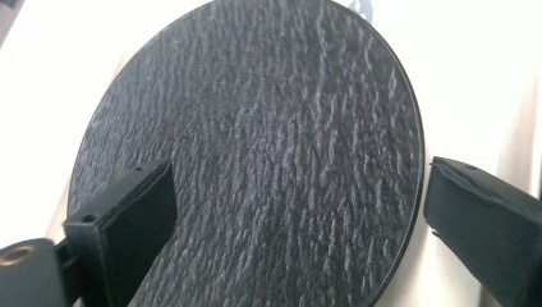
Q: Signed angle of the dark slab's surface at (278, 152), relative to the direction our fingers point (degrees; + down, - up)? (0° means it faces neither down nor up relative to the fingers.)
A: -35
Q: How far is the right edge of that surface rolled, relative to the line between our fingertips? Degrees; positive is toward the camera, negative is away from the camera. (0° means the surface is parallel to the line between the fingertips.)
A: 22
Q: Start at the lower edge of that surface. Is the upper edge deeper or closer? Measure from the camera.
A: deeper
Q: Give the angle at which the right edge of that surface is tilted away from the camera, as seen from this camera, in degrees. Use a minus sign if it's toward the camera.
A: -22
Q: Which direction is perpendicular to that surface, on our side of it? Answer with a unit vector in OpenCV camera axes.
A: x=-0.37, y=-0.28, z=-0.88
